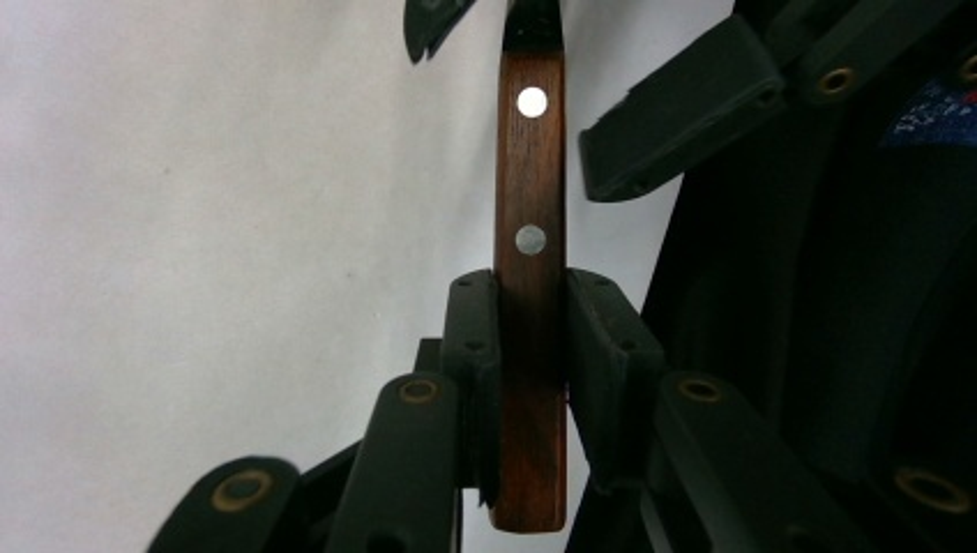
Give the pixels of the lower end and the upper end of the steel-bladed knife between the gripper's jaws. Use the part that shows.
(x=538, y=533) and (x=526, y=0)
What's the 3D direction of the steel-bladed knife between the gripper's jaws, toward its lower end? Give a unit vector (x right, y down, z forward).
x=0.03, y=1.00, z=0.07
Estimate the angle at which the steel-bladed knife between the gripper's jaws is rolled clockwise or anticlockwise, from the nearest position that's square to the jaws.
2° anticlockwise
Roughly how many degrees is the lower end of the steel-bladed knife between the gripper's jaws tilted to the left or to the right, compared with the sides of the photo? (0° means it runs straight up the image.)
1° to the right
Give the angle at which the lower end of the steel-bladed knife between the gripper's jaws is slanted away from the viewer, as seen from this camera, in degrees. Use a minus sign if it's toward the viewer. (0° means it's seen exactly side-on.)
5
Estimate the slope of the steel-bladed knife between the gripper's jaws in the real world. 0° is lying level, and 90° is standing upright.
2°
